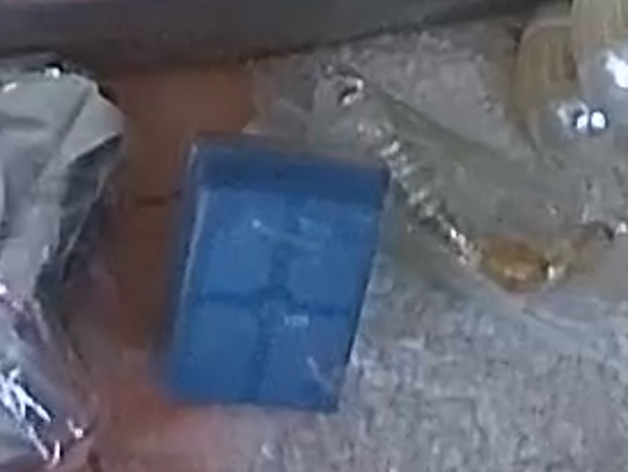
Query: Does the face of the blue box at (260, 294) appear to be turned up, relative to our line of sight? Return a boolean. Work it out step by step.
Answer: Normal (right, down, forward): (0.05, 0.44, -0.90)
Result: False
